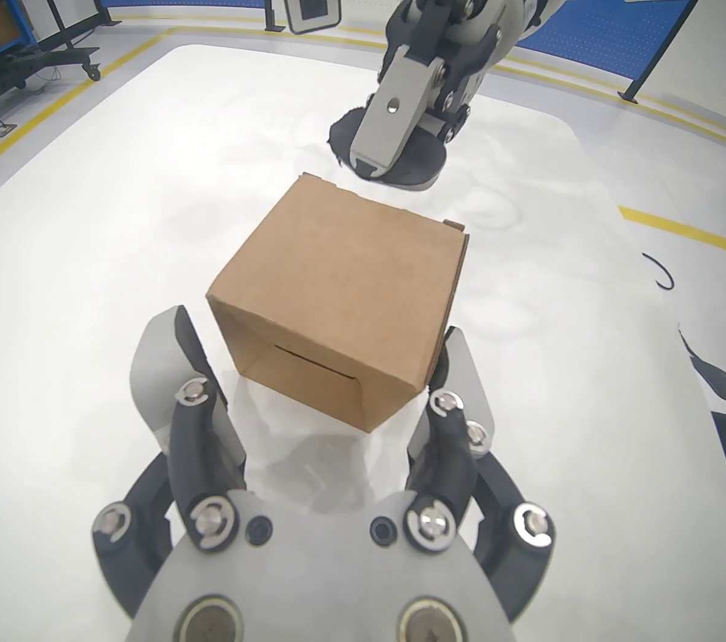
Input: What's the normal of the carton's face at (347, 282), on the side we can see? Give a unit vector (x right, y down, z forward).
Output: x=0.19, y=-0.53, z=-0.83
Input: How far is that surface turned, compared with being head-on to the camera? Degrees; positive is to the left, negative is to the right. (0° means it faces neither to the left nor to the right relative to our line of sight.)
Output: -10
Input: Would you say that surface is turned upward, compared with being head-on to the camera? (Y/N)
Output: Y
